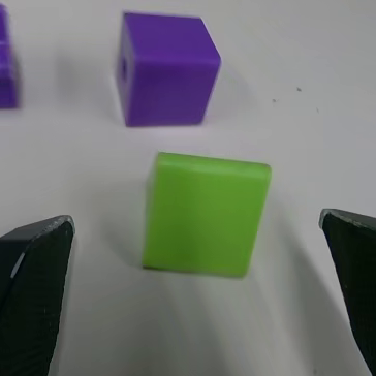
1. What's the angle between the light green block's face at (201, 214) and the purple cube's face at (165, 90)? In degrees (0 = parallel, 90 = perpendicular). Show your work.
Normal (right, down, forward): x=0.09, y=0.45, z=-0.89
Other normal: x=0.25, y=0.71, z=-0.66
Result: 22 deg
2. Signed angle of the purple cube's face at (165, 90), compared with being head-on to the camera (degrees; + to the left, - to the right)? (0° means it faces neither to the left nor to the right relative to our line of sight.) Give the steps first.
Normal (right, down, forward): x=0.25, y=0.71, z=-0.66
Result: -15
